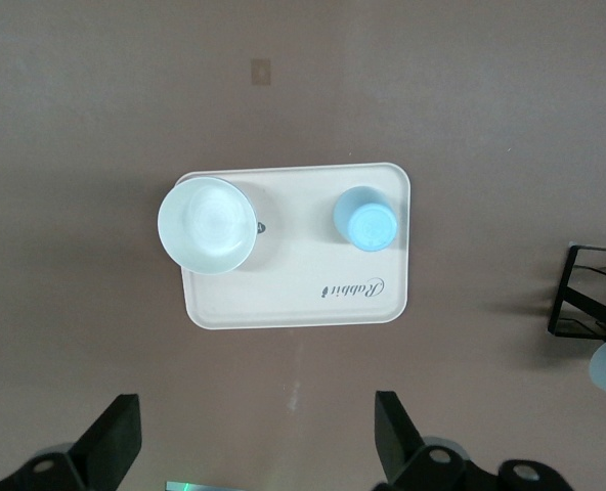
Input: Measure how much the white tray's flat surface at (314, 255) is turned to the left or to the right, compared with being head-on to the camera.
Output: right by 3 deg
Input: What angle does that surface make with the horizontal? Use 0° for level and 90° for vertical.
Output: 0 deg
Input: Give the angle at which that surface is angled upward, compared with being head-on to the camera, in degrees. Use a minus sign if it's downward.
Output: -15
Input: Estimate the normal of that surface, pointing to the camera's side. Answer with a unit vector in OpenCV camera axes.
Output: x=0.02, y=0.24, z=-0.97
